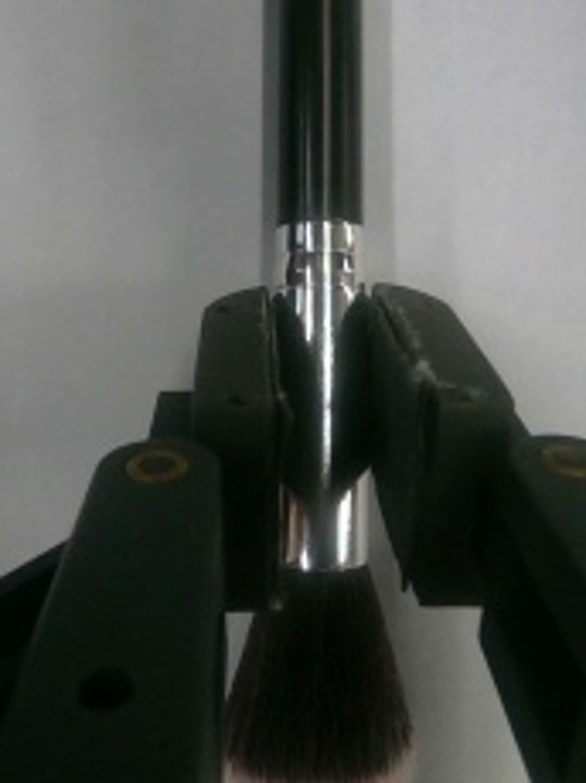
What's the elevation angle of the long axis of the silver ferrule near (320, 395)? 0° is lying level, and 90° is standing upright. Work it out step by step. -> Ends: lower (321, 570); upper (319, 222)
Axis, upper to lower (right, down, forward): x=0.00, y=1.00, z=-0.07
Up: x=0.02, y=0.00, z=-1.00
Result: 4°.
